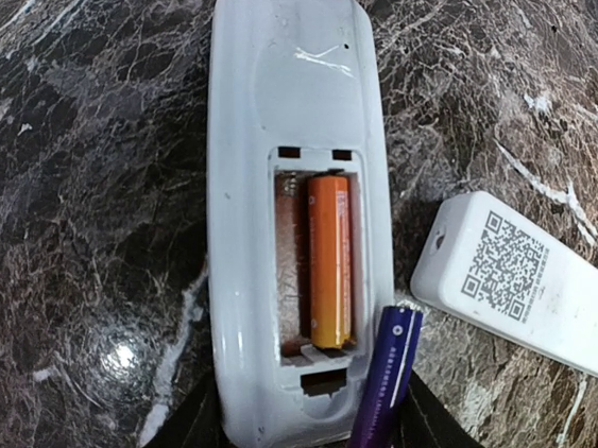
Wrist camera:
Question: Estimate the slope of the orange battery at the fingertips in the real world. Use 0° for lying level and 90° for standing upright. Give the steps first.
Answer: Ends: upper [328, 176]; lower [332, 347]
Axis, lower to upper (right, down, forward): [-0.02, -1.00, 0.04]
Up: [0.15, -0.08, -0.99]
Result: 2 degrees

